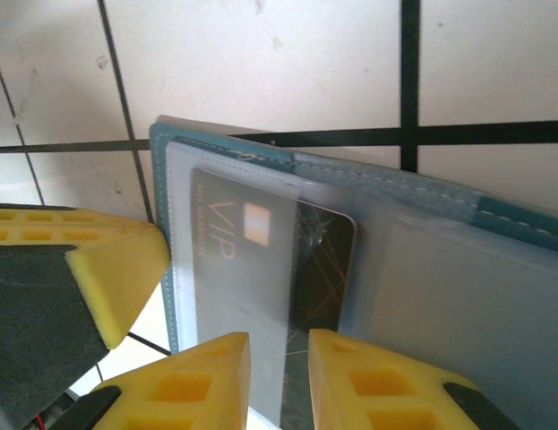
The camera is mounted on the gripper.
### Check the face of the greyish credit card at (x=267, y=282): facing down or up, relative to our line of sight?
Down

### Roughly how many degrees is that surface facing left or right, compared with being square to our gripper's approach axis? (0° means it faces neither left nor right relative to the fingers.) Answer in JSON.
{"direction": "left", "degrees": 38}

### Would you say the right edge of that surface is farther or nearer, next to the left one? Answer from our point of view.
Nearer

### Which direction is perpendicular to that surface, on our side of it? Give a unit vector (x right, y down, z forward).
(-0.60, 0.28, -0.75)

